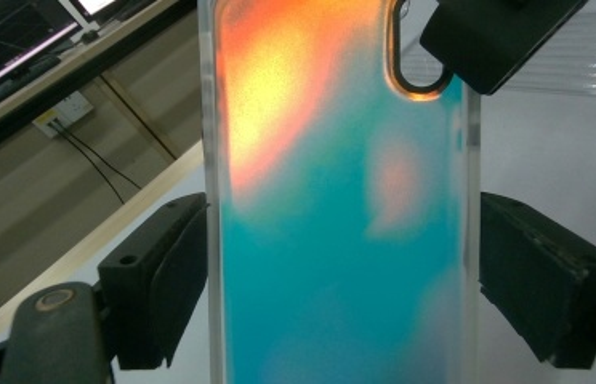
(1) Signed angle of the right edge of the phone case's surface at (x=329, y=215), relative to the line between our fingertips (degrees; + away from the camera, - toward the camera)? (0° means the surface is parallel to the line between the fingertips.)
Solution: -1
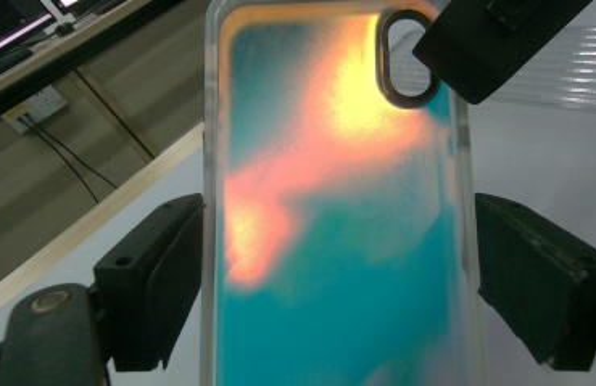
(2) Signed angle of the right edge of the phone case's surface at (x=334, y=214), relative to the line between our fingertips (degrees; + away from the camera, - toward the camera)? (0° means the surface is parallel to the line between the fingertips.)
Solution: 1
